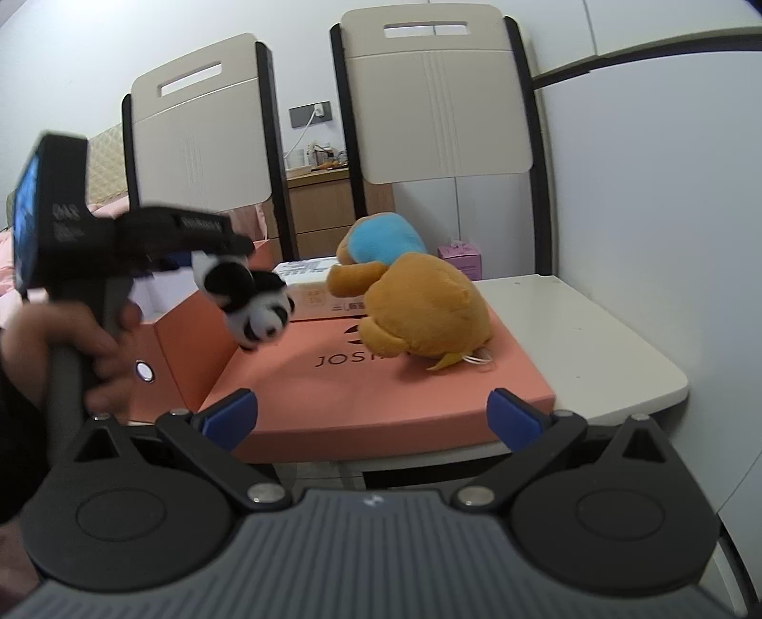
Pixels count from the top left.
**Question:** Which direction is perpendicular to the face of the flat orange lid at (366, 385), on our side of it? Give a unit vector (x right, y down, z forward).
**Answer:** (-0.13, -0.91, -0.40)

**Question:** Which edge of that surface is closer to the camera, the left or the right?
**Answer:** Right

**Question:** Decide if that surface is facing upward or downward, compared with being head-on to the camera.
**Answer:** Up

